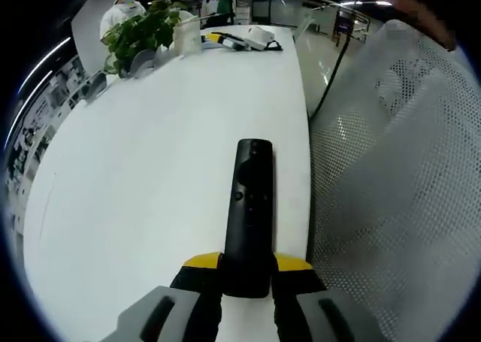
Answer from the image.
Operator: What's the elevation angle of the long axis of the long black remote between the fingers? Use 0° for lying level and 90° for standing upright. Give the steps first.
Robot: Ends: upper 254,139; lower 243,297
Axis, lower to upper (right, down, forward): [0.09, -0.91, 0.40]
Up: [-0.06, -0.51, -0.86]
Result: 7°
